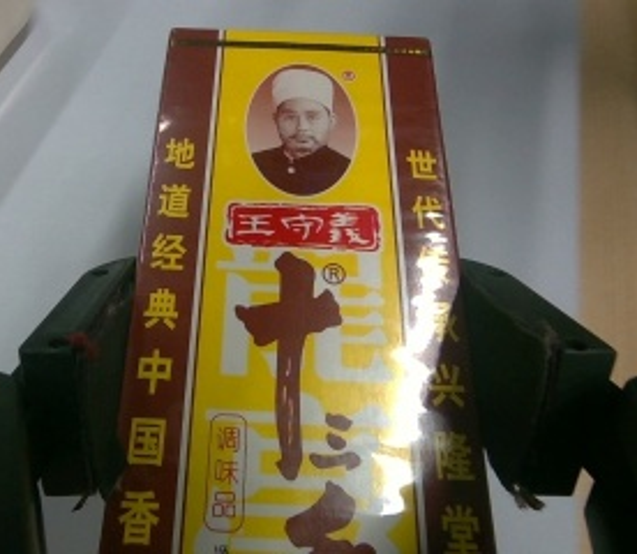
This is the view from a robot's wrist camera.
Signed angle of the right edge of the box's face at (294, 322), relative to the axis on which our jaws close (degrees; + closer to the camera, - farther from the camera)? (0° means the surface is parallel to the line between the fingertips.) -1
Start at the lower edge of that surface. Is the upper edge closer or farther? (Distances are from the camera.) farther
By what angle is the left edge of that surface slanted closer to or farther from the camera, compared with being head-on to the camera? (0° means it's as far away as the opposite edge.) 7° closer to the camera
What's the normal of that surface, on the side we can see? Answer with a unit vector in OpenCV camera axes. x=0.15, y=-0.39, z=-0.91
